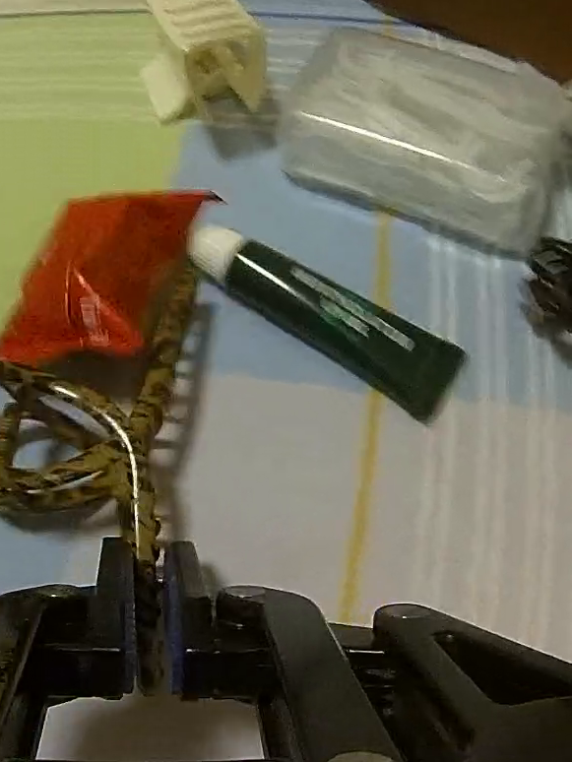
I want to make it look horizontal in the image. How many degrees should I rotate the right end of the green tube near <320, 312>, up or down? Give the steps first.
Ends: right <446, 392>; left <191, 235>
Result: Turn it 32 degrees up
